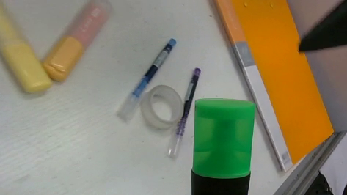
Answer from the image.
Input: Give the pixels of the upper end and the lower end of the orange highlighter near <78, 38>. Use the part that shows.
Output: <107, 0> and <49, 76>
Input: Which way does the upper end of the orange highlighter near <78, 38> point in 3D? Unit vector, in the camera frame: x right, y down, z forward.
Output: [0.33, -0.70, 0.64]
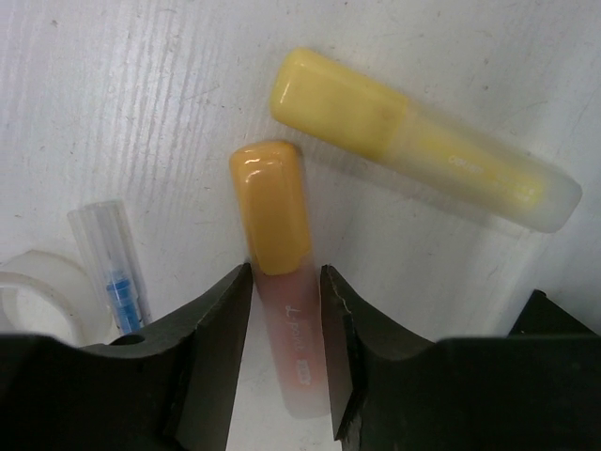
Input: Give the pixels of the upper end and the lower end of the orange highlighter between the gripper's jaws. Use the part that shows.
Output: <261, 142> and <311, 417>
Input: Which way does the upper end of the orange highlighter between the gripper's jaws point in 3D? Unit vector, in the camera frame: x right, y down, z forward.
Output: [-0.14, -0.90, -0.41]
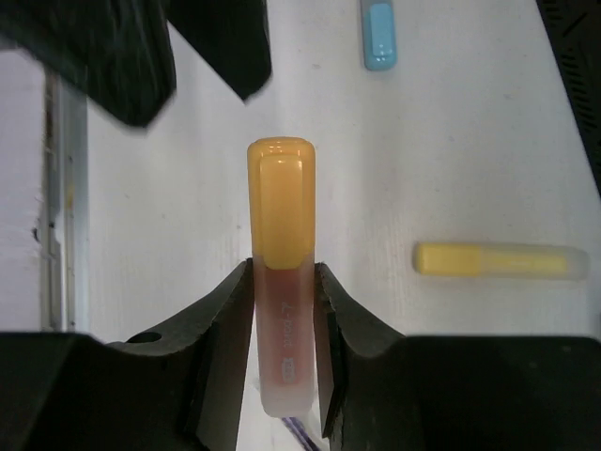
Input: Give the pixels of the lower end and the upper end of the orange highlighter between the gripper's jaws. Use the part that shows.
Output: <287, 416> and <278, 137>
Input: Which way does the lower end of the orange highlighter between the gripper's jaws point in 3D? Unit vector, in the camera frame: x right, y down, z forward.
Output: [0.01, 0.94, 0.35]
